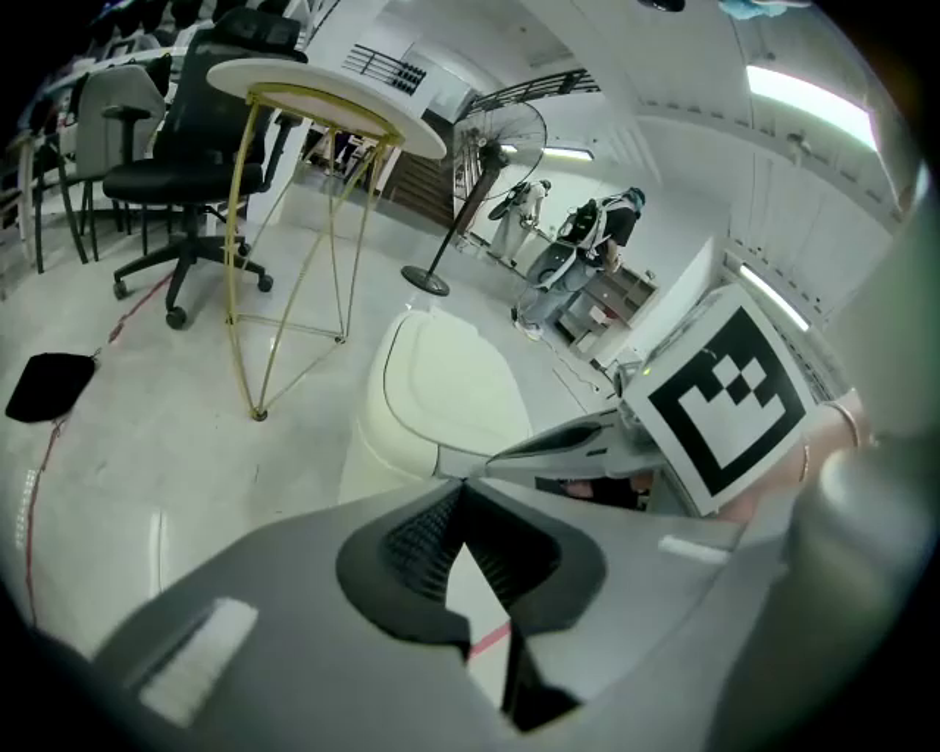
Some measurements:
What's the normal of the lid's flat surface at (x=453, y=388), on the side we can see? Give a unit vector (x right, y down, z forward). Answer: (0.56, -0.66, -0.50)
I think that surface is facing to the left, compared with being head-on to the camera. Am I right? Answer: No
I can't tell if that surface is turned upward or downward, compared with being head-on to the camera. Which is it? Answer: Upward
